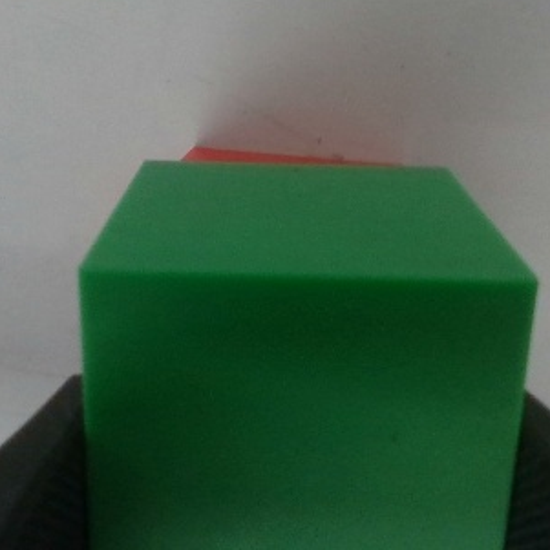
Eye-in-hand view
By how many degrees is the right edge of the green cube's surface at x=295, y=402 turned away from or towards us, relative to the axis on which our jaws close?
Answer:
2 deg towards
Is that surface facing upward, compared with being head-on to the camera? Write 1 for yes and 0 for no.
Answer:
0
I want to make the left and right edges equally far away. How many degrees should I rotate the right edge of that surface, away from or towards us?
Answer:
turn it 2 deg towards us
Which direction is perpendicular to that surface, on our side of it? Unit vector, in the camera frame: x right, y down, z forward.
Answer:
[0.00, 0.28, -0.96]
